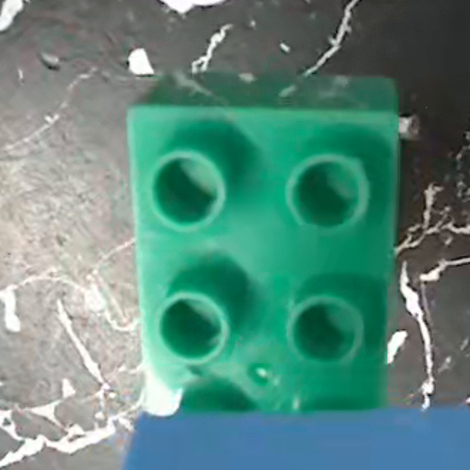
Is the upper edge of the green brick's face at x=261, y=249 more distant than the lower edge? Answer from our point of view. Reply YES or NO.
NO

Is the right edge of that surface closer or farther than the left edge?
Closer.

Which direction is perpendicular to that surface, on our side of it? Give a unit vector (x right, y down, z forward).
x=-0.17, y=0.33, z=-0.93

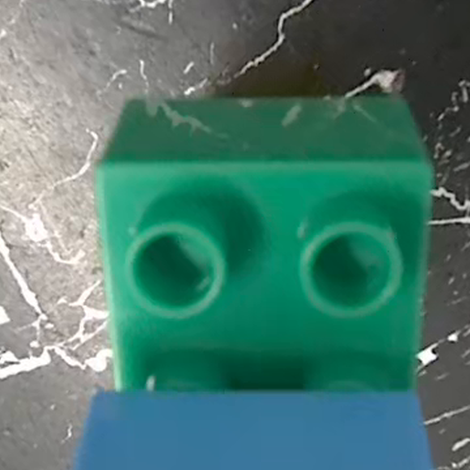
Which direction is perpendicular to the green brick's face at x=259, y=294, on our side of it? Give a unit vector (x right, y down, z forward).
x=0.01, y=0.41, z=-0.91

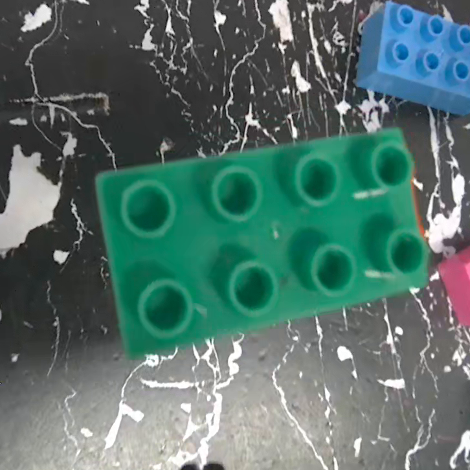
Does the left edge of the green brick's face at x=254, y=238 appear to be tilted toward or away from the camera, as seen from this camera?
Toward.

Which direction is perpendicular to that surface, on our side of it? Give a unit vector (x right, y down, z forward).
x=0.26, y=-0.07, z=-0.96

